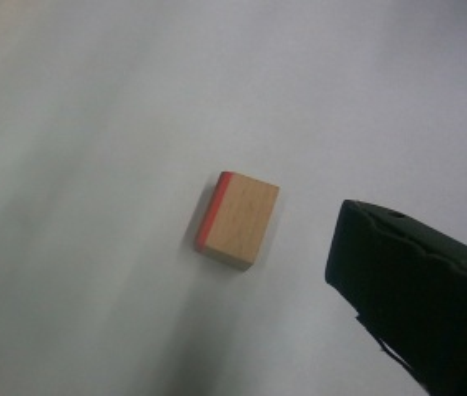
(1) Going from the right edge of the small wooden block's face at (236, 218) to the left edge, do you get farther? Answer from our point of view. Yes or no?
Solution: no
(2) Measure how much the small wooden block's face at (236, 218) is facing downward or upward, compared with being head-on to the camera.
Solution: up by 18°
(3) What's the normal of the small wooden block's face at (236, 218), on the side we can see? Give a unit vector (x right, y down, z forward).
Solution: (0.20, -0.35, -0.92)
